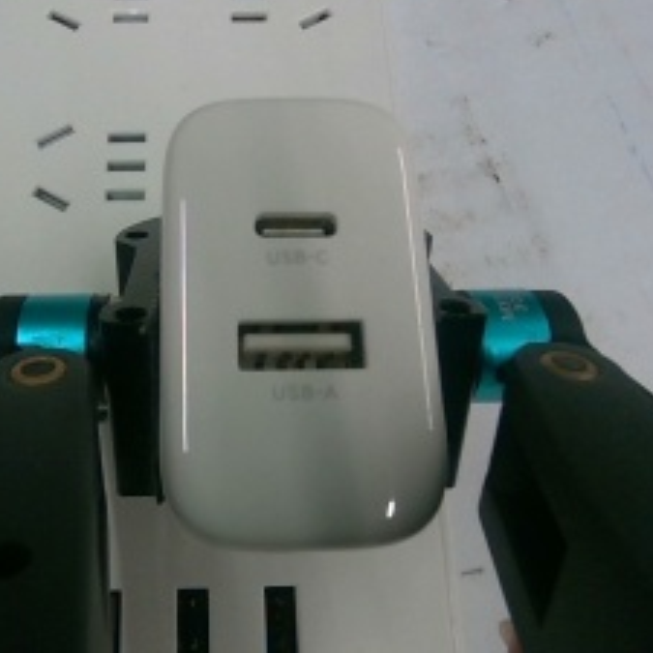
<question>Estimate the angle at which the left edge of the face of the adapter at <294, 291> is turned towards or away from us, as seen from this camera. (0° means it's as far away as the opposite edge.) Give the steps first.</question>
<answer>Normal (right, down, forward): x=0.16, y=-0.27, z=-0.95
Result: Towards by 7 deg</answer>
